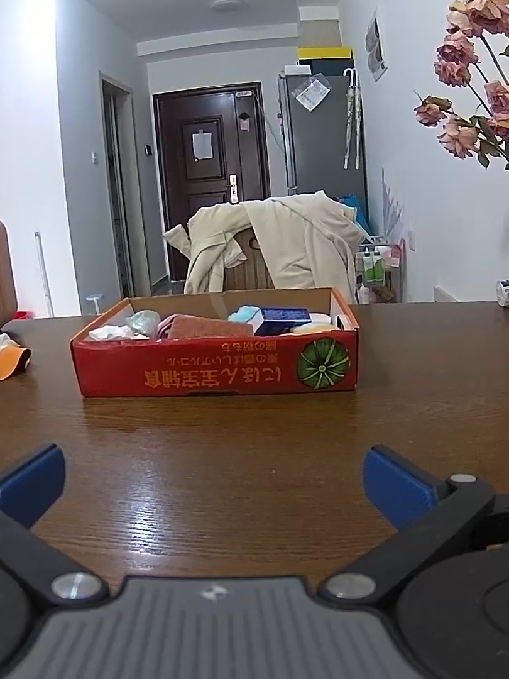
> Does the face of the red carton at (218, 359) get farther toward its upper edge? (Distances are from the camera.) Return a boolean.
false
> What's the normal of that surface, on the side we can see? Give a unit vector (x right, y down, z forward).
x=-0.06, y=0.38, z=-0.92
